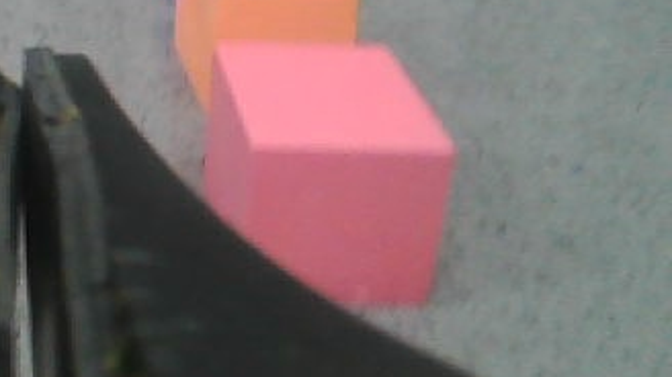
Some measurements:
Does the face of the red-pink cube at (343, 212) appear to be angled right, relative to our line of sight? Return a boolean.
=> true
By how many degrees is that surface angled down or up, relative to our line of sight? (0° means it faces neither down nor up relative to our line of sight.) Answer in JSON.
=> {"direction": "down", "degrees": 41}
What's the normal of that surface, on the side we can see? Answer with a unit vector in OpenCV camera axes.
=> [0.23, 0.62, -0.75]
